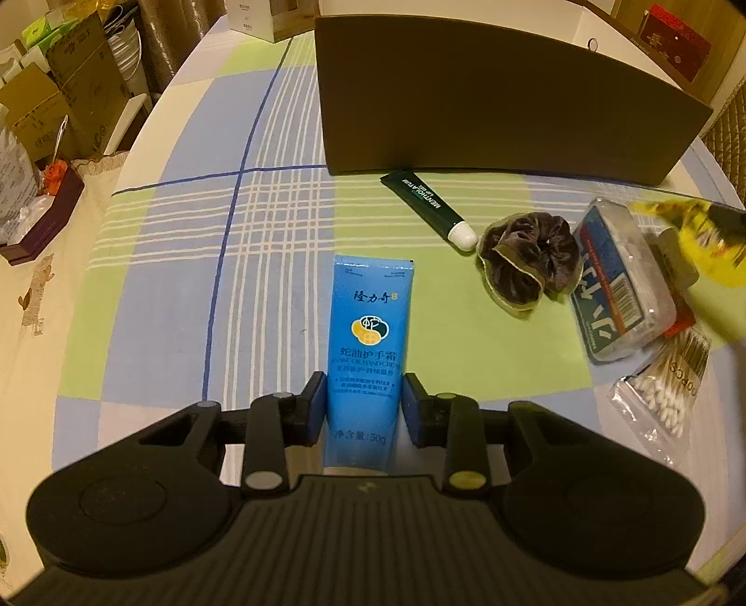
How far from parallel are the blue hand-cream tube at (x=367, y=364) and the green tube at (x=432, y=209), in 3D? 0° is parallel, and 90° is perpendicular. 48°
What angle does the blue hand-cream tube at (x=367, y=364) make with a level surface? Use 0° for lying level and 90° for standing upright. 28°
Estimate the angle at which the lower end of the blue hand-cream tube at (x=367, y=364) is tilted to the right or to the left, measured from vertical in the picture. to the left by 5°
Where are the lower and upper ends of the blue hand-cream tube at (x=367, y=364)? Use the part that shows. (x=358, y=470) and (x=375, y=257)
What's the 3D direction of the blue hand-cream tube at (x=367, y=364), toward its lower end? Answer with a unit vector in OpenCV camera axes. (-0.08, 1.00, 0.05)
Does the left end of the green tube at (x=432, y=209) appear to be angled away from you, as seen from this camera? yep
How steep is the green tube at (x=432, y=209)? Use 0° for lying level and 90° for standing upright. 4°
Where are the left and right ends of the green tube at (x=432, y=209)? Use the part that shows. (x=389, y=168) and (x=473, y=251)
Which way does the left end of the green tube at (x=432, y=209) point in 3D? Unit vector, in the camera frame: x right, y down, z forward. (-0.55, -0.74, 0.39)
